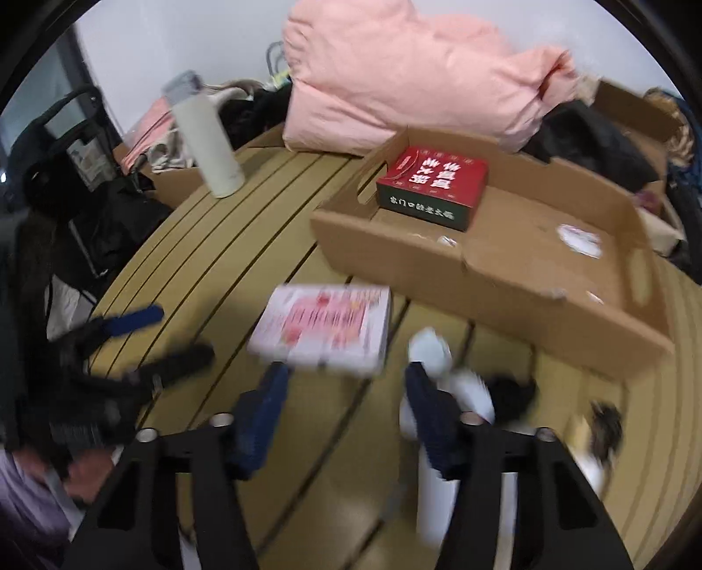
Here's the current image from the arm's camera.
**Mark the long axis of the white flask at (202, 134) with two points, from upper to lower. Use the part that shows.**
(176, 76) and (232, 193)

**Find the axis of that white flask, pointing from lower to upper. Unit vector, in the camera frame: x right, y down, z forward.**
x=-0.15, y=-0.57, z=-0.81

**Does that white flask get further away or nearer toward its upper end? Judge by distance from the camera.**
Nearer

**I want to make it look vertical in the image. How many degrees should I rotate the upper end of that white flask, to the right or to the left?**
Turn it right by 26°

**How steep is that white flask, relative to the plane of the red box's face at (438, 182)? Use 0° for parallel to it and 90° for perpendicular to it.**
88°

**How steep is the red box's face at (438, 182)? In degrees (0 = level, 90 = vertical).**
1°

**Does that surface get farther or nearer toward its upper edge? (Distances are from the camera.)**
Farther

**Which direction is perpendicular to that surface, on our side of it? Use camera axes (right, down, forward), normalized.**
x=-0.18, y=-0.58, z=-0.79

